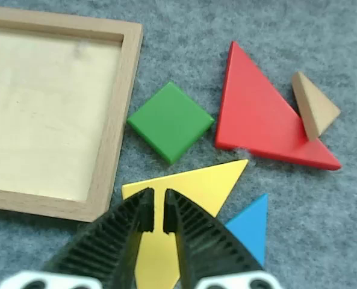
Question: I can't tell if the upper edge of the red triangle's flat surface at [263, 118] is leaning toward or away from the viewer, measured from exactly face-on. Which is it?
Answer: away from the viewer

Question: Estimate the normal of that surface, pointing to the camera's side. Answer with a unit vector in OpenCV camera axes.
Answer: [0.05, -0.30, -0.95]

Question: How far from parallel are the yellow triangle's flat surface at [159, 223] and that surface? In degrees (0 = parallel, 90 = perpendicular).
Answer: 2 degrees

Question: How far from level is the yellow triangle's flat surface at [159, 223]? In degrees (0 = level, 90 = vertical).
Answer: 1 degree

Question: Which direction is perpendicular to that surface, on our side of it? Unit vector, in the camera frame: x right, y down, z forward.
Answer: [0.02, -0.27, -0.96]

